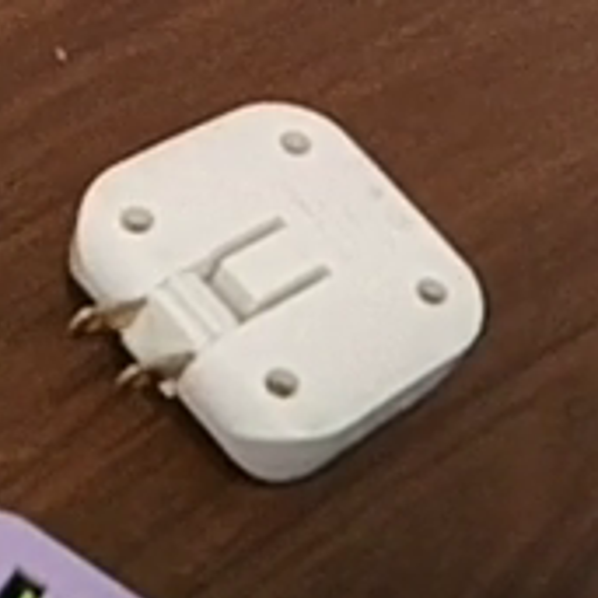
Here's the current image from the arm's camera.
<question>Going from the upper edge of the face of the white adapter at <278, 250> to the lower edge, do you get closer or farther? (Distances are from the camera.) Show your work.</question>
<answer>Normal (right, down, forward): (0.26, -0.56, -0.79)
Result: closer</answer>
